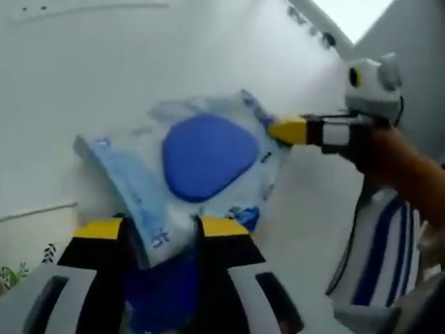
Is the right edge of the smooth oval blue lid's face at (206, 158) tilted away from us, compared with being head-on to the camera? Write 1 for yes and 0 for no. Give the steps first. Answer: Normal (right, down, forward): x=0.47, y=-0.45, z=-0.76
Result: 1
